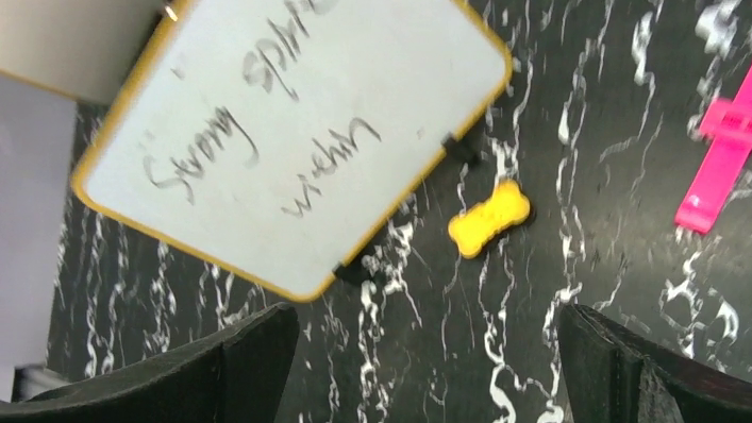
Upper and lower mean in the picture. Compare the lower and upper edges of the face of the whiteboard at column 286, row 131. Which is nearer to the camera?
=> The upper edge
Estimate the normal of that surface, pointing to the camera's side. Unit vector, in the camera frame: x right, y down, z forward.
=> (0.13, 0.49, -0.86)
